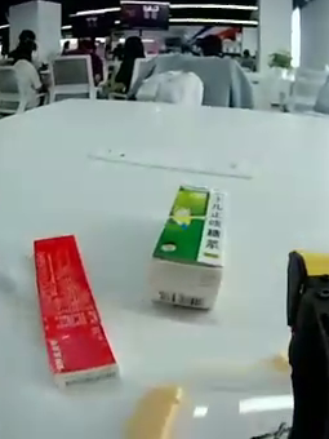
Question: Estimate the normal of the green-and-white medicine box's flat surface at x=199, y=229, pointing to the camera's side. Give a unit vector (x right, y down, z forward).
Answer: x=0.07, y=-0.82, z=-0.57

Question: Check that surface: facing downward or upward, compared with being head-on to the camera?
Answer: Up

